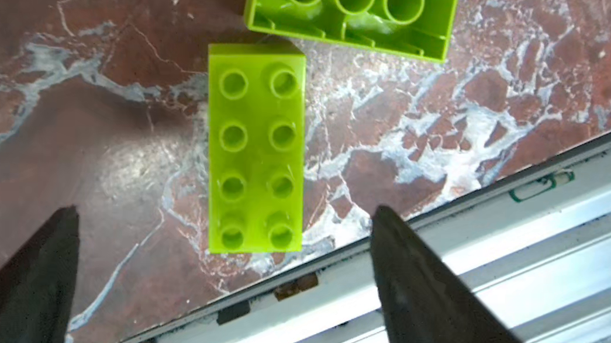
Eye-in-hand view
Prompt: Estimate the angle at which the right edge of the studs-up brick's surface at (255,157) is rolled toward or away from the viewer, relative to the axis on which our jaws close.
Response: 4 deg away from the viewer

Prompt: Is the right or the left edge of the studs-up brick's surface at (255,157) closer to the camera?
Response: the left edge

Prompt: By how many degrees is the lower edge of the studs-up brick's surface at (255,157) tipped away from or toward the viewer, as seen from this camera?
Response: 26 deg away from the viewer

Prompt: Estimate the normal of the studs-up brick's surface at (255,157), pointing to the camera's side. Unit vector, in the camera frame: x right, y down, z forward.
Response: [0.26, 0.45, -0.86]

